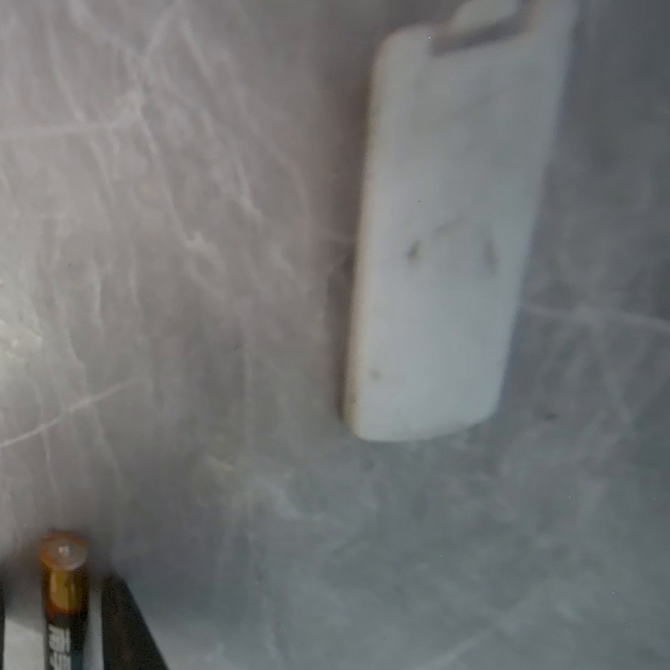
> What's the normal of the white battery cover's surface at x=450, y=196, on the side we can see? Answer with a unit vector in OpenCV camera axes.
x=0.53, y=0.33, z=-0.78
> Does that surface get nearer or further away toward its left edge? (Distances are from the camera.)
nearer
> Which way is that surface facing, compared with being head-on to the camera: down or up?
down
